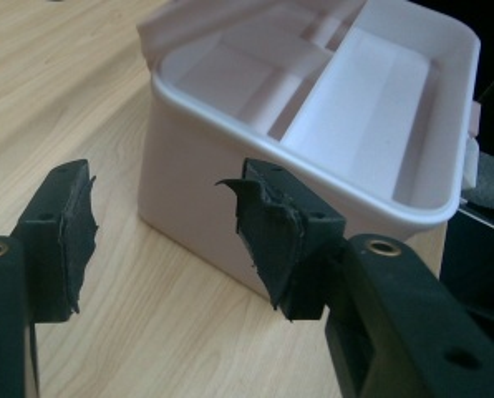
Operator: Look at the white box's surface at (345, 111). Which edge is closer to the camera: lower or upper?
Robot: lower
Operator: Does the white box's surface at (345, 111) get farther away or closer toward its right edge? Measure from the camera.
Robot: farther away
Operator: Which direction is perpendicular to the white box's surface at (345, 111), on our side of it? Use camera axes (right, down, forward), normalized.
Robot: (0.36, -0.57, -0.74)
